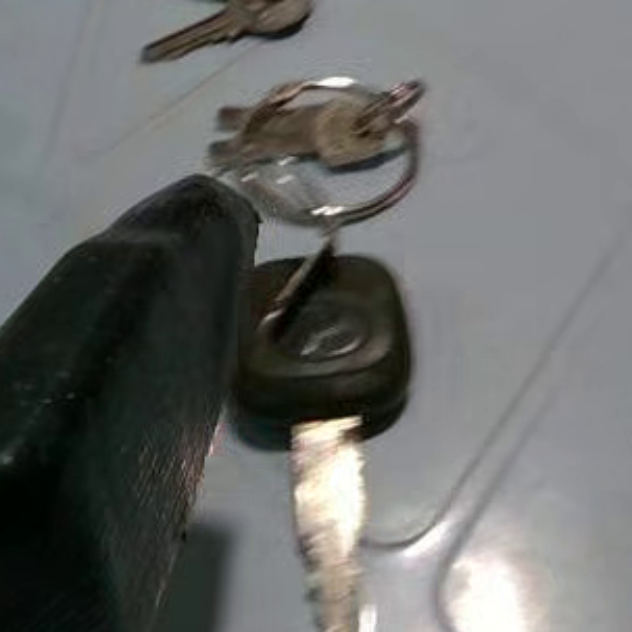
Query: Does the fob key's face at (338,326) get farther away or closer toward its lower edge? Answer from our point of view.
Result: Closer.
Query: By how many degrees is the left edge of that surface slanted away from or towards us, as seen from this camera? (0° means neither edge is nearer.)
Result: Away by 4 deg.
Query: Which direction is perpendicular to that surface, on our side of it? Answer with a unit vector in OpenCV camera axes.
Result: x=-0.07, y=-0.60, z=-0.80
